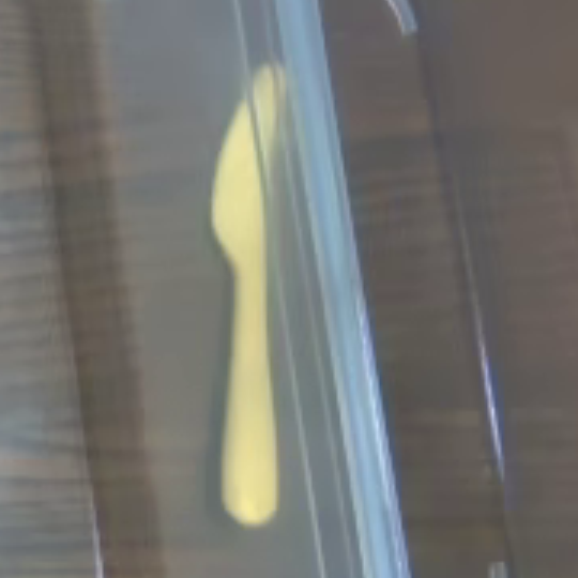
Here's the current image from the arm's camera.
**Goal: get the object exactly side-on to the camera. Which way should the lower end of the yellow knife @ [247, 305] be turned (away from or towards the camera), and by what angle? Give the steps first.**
Ends: lower [251, 525]; upper [242, 70]
Axis, upper to lower (right, down, forward): x=0.06, y=1.00, z=-0.03
Result: turn it 1° away from the camera

